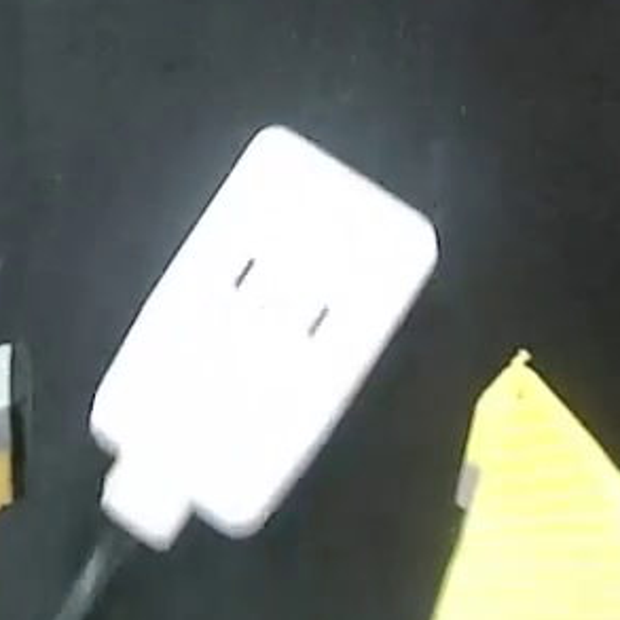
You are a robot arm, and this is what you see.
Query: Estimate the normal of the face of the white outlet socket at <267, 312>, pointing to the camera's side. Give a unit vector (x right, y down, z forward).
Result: (0.18, -0.01, -0.98)
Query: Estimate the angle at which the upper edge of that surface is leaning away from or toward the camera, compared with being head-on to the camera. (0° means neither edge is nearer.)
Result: 1 deg away
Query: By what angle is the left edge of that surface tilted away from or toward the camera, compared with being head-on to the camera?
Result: 8 deg toward
